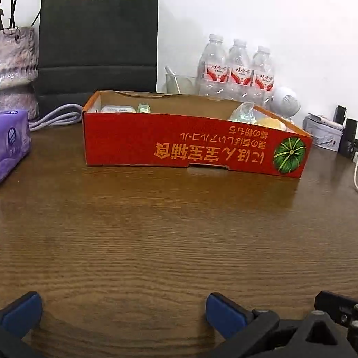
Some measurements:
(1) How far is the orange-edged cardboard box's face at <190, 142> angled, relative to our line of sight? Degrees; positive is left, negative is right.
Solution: -14
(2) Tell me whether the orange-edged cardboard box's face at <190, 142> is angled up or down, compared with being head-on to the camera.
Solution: Down
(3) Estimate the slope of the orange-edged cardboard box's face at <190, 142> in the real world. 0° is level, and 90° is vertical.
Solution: 88 degrees
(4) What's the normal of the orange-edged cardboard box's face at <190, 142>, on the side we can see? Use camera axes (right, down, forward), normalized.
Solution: x=0.18, y=0.49, z=-0.85
